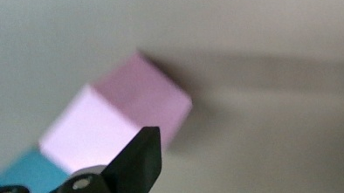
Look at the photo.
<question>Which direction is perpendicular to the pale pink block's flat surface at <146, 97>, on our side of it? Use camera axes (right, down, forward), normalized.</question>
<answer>(0.57, -0.57, -0.59)</answer>
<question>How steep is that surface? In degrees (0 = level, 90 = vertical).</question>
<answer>90 degrees</answer>
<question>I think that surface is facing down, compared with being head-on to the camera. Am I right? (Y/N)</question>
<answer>N</answer>
